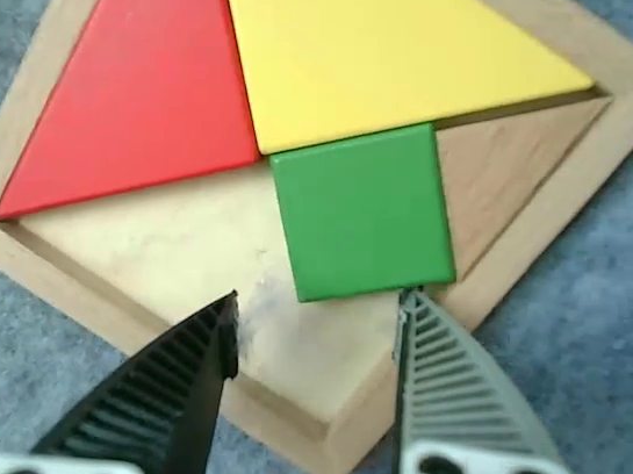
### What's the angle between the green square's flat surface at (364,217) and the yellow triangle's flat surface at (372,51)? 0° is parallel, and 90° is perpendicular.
2 deg

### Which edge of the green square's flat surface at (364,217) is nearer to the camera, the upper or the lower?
upper

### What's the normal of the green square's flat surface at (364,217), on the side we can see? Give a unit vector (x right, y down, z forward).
x=-0.05, y=0.22, z=-0.97

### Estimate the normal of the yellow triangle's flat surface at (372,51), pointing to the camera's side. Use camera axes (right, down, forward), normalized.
x=-0.04, y=0.20, z=-0.98

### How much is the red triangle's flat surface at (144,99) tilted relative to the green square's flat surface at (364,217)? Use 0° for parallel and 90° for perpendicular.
1 deg

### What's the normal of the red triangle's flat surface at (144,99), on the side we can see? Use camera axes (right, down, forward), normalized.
x=-0.06, y=0.21, z=-0.98

